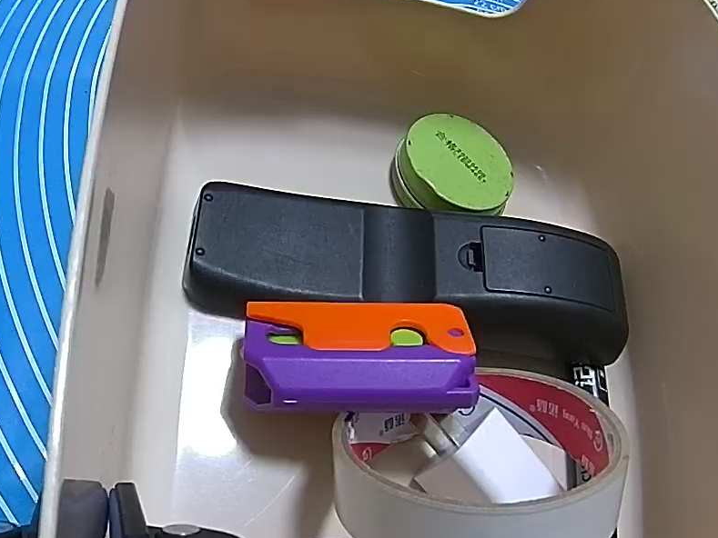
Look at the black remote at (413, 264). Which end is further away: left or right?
right
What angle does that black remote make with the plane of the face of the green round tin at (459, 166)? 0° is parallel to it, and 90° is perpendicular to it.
5 degrees
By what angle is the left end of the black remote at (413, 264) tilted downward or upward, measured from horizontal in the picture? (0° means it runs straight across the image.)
up by 9 degrees
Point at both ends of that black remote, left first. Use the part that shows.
(187, 233) and (633, 304)
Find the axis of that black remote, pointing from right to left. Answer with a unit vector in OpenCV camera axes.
(-0.98, -0.13, -0.12)
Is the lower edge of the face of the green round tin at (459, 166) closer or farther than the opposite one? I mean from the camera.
closer
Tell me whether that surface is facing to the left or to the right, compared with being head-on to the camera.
right
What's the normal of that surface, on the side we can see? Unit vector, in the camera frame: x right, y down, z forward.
(0.26, -0.47, -0.84)
